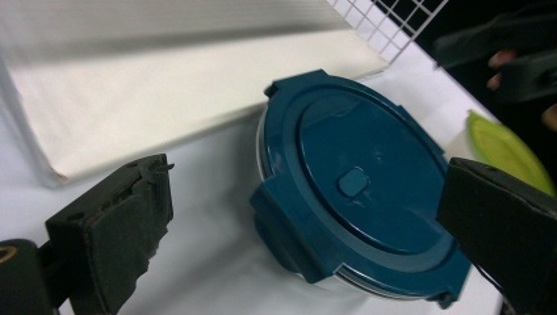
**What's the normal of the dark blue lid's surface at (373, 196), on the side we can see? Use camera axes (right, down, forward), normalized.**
x=0.42, y=-0.54, z=-0.73

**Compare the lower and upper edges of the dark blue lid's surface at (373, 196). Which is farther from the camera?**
the upper edge

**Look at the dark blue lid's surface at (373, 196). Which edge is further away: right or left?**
the right edge

